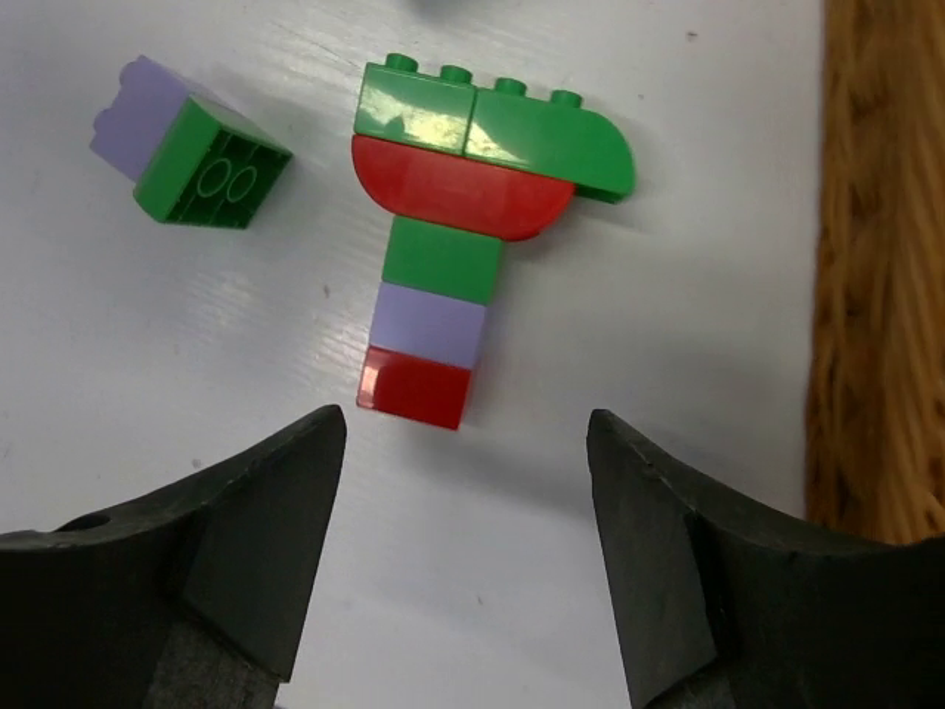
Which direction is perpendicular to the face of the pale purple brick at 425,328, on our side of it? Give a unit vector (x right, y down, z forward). x=-0.11, y=0.15, z=-0.98
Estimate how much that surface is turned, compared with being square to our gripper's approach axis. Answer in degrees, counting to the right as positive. -6
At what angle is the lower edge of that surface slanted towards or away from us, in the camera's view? away by 6°
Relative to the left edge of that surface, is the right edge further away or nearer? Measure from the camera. nearer
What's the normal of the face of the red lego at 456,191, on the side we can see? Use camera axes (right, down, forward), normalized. x=-0.08, y=0.18, z=-0.98
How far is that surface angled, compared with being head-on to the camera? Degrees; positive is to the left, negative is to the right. 6
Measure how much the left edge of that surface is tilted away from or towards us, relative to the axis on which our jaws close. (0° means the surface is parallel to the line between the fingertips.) away by 3°
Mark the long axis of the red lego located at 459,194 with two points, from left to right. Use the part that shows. 347,171 and 568,217
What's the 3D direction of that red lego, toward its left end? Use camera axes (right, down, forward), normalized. x=-0.98, y=-0.21, z=0.04
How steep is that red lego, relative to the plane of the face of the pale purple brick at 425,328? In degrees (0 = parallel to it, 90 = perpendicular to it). 2°
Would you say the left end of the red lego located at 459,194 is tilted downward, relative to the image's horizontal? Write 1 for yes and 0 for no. 0
